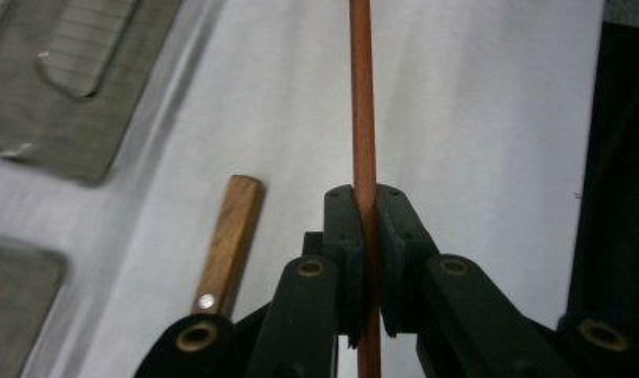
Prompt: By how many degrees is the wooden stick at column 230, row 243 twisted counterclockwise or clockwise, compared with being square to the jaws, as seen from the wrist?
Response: CW by 15°

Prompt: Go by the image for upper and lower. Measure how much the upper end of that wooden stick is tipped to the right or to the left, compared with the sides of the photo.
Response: right by 17°

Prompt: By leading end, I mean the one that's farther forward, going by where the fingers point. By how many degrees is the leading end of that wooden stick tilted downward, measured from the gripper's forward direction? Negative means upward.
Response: -59

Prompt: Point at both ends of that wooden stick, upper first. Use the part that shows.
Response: column 250, row 177 and column 208, row 315

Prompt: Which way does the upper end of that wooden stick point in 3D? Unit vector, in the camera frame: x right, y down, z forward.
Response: [0.24, -0.95, 0.22]

